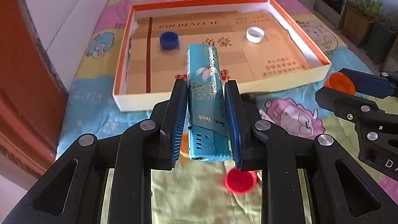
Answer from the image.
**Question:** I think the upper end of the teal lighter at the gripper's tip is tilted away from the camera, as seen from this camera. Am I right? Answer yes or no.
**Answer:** Yes

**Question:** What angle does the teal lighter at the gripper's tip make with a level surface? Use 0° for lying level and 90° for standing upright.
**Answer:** 13°

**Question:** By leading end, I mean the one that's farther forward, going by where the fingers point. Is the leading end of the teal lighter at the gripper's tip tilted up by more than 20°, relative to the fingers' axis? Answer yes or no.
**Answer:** Yes

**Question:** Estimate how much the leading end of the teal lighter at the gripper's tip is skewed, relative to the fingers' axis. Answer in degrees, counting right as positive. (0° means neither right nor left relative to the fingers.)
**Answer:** -4

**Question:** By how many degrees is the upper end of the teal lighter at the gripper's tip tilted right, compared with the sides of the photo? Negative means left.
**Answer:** -3

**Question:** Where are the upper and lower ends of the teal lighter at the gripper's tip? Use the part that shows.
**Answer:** <202, 43> and <209, 162>

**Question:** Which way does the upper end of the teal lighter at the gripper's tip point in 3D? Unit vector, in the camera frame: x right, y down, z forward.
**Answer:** x=-0.04, y=-0.94, z=0.33

